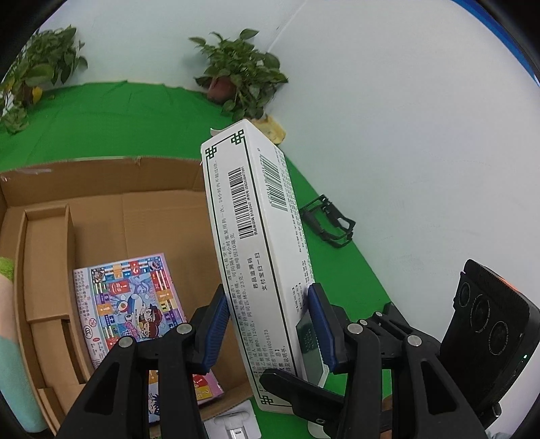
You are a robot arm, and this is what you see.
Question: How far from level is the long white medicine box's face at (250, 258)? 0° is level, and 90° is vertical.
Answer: 66°

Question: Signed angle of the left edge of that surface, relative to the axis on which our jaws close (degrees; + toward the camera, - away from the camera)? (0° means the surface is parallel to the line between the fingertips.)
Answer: -24

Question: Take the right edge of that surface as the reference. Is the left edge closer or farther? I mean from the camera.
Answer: Farther

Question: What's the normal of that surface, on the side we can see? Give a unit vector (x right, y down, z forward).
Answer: x=-0.39, y=-0.09, z=-0.92

